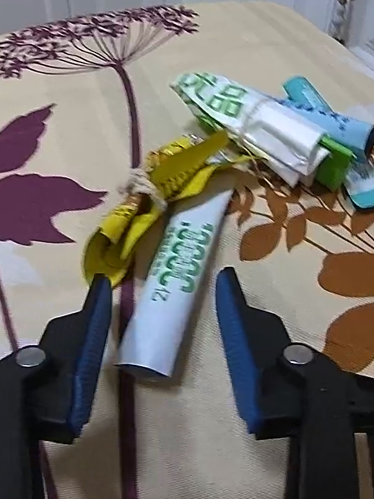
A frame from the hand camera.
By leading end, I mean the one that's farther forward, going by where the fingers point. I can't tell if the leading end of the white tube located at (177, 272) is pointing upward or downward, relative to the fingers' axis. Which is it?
upward
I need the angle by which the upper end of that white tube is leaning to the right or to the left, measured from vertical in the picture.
21° to the right
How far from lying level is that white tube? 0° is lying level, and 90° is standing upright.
7°
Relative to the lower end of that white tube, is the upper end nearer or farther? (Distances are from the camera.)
farther
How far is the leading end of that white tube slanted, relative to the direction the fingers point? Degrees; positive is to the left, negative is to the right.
-21
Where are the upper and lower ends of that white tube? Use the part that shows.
(217, 166) and (136, 376)
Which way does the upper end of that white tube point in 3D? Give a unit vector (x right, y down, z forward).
x=0.28, y=-0.74, z=0.61
